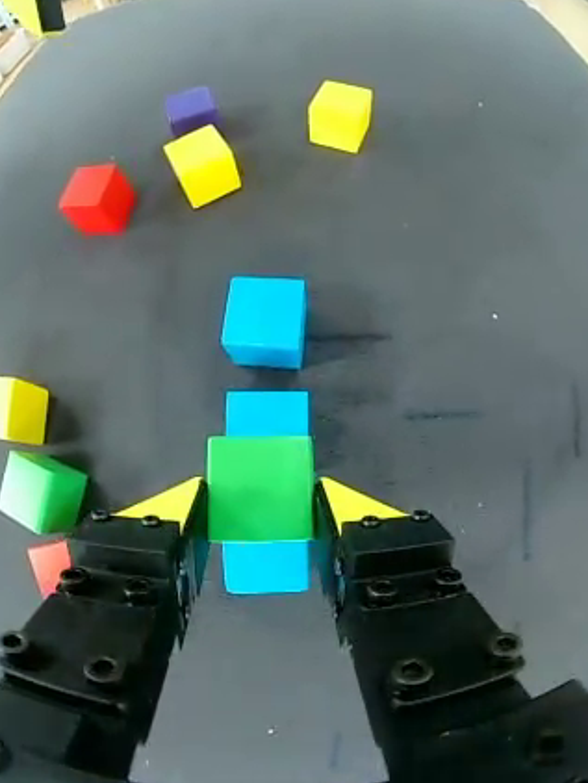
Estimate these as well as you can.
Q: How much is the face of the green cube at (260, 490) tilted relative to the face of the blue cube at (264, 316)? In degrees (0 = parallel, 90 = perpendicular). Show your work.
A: Normal (right, down, forward): [0.04, -0.26, -0.96]
Other normal: [-0.05, -0.18, -0.98]
Result: 7°
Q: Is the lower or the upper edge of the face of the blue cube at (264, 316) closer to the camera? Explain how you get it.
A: Normal (right, down, forward): [-0.05, -0.18, -0.98]
Result: Lower
